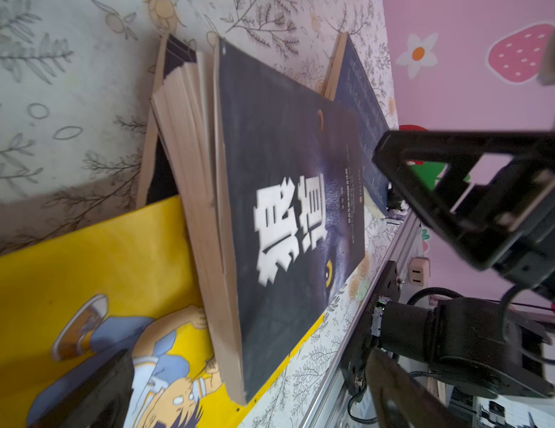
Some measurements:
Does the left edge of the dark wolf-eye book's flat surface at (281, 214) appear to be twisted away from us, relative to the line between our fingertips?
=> no
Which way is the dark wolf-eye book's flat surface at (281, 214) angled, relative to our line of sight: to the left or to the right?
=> to the right
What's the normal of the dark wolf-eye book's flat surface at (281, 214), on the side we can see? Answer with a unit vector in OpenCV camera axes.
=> [0.85, 0.03, -0.53]
